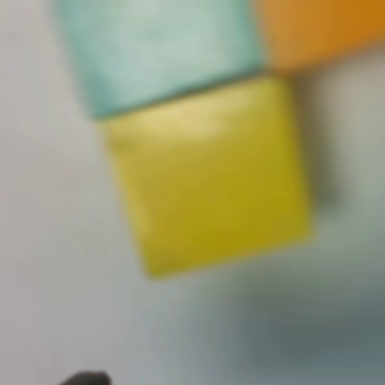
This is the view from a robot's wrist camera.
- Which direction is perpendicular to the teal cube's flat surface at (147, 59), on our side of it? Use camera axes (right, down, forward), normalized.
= [-0.18, 0.17, -0.97]
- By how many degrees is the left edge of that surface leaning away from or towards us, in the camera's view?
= 14 deg away
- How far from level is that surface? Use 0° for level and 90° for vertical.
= 1 deg
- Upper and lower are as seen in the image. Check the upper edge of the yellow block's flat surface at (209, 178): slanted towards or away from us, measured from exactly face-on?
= towards
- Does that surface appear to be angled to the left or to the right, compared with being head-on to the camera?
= left
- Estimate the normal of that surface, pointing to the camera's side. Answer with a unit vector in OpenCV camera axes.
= [-0.18, 0.20, -0.96]
